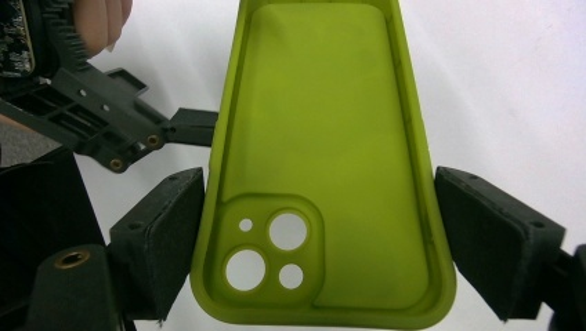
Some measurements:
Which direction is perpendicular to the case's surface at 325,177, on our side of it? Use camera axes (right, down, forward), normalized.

(0.01, -0.41, -0.91)

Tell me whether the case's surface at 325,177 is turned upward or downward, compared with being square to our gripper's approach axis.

upward

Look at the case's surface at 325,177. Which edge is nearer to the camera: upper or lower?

the lower edge

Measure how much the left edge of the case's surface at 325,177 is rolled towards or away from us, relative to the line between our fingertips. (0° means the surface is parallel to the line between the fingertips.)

0°

